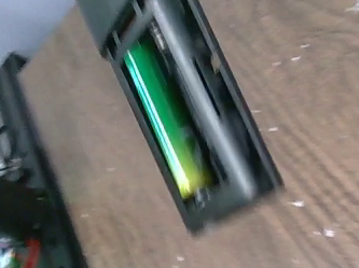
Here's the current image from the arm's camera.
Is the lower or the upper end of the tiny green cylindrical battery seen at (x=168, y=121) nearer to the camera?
the lower end

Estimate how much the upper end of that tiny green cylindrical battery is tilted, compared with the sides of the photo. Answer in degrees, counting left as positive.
23

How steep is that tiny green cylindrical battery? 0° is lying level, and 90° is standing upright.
23°

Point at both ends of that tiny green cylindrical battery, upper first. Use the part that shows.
(x=134, y=41) and (x=199, y=193)

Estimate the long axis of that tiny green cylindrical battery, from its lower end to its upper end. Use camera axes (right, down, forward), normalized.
(-0.38, -0.87, 0.31)

